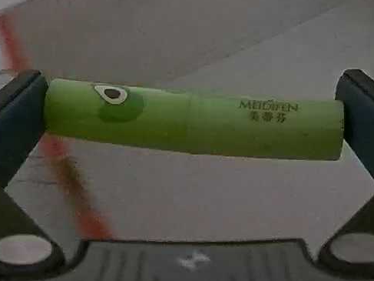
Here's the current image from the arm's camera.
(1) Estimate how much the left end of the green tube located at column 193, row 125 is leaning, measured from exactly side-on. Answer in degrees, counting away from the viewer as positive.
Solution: 2
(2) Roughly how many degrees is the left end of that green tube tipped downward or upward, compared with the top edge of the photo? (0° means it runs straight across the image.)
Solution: 6 deg up
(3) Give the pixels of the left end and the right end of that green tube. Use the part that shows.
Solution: column 44, row 106 and column 343, row 135
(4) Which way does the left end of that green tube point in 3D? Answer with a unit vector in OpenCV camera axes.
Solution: [-0.99, -0.10, 0.04]
